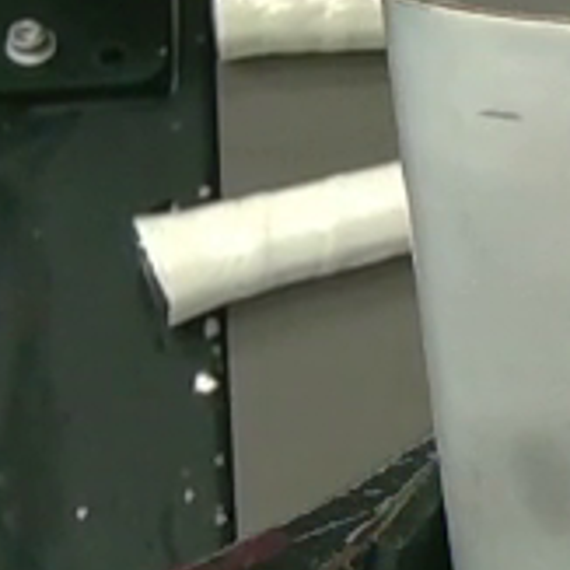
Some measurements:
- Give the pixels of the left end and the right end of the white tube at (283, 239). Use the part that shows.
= (150, 276) and (408, 204)
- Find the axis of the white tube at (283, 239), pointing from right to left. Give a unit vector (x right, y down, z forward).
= (-0.95, 0.30, -0.10)
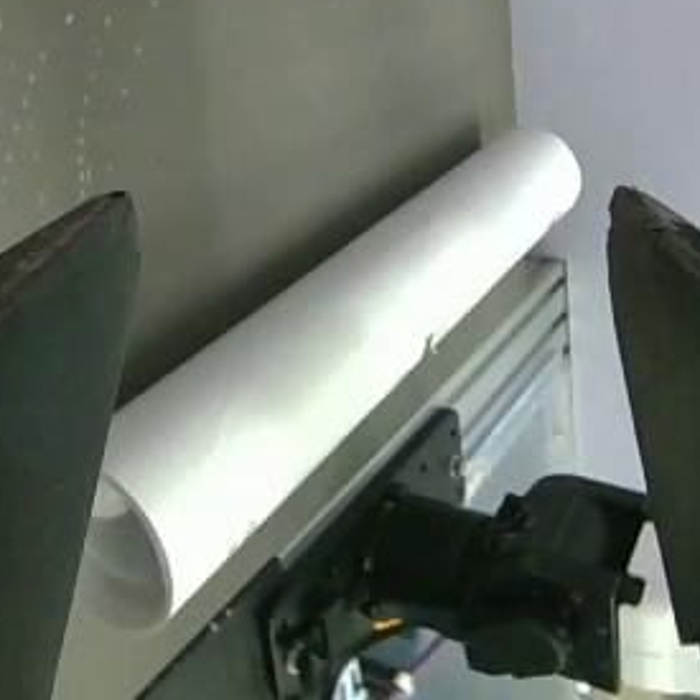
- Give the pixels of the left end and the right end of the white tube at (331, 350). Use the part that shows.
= (69, 577) and (564, 145)
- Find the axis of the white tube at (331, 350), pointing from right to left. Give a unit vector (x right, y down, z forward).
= (-0.51, 0.45, -0.73)
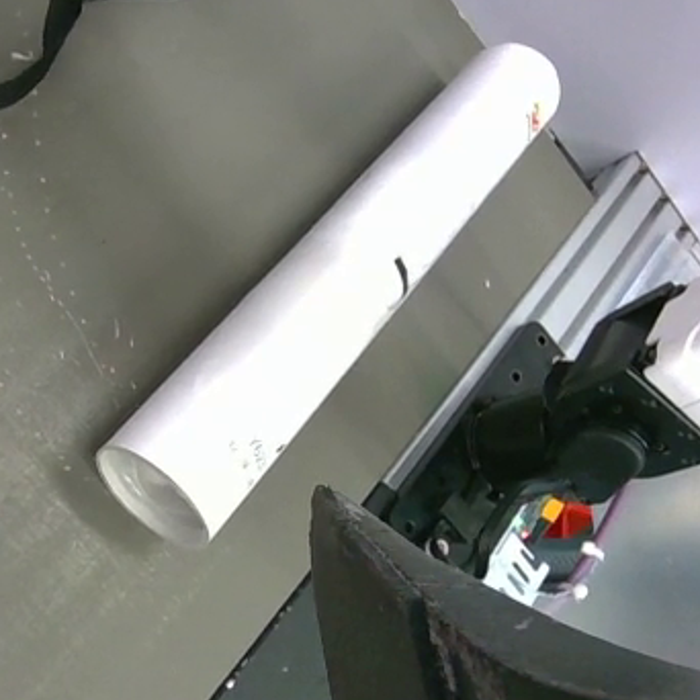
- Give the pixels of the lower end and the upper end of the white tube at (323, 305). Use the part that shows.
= (138, 518) and (540, 54)
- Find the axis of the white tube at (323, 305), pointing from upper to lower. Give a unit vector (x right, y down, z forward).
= (-0.49, 0.62, -0.61)
